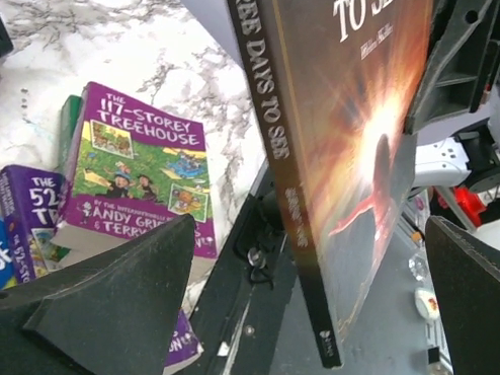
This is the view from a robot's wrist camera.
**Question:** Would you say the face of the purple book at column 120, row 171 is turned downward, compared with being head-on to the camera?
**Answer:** no

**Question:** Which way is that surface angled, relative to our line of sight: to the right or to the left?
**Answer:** right

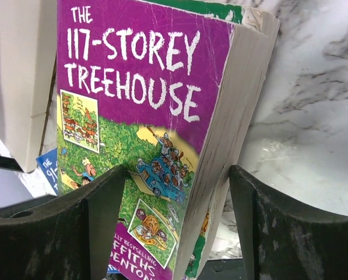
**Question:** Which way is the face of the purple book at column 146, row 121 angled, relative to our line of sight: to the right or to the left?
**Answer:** left

